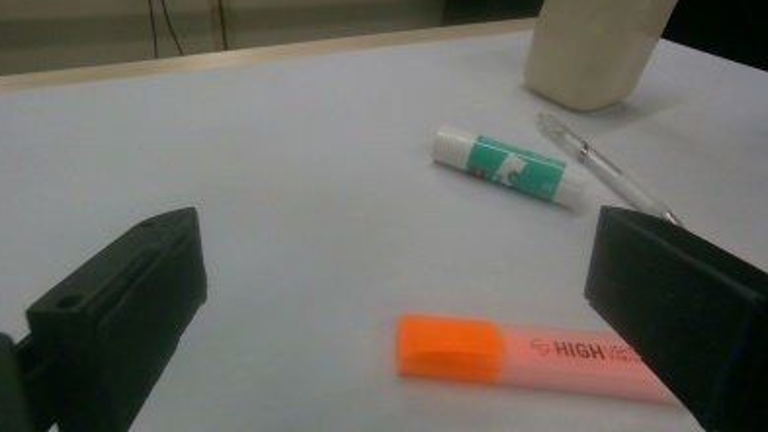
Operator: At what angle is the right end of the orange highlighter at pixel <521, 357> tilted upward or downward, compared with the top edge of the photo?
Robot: down by 6 deg
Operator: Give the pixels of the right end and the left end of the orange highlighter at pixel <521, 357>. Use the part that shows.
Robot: <674, 373> and <397, 344>
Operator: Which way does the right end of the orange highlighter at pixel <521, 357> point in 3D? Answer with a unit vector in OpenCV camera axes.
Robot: x=0.99, y=0.10, z=0.06
